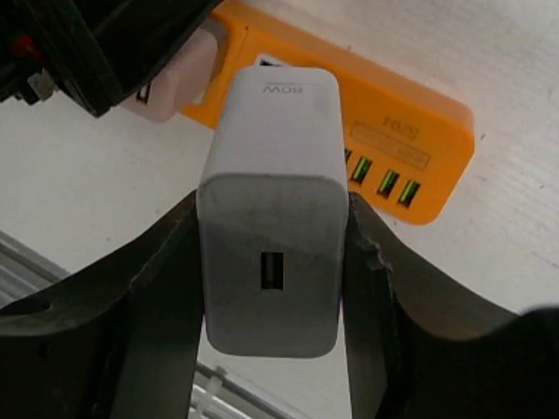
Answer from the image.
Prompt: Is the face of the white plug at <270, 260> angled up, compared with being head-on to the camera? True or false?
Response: False.

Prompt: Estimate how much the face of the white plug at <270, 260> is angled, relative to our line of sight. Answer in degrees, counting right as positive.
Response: -3

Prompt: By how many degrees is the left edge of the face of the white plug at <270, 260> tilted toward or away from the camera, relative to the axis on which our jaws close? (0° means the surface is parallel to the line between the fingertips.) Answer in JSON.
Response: {"direction": "toward", "degrees": 1}

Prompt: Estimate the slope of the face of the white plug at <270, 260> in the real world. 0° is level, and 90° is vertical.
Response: 15 degrees.

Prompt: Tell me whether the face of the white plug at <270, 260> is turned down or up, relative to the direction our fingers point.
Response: Up.

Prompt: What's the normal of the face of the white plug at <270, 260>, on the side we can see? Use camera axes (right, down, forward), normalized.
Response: [-0.03, 0.52, -0.86]

